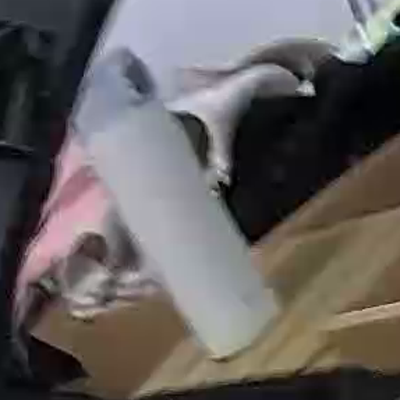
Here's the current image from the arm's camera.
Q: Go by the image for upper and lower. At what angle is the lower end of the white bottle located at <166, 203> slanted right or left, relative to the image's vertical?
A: right by 29°
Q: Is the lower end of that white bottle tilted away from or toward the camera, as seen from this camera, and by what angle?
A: away from the camera by 9°
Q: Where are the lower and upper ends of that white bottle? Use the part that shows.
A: <249, 345> and <93, 60>
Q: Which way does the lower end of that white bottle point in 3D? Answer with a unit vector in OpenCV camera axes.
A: [0.51, 0.84, 0.16]
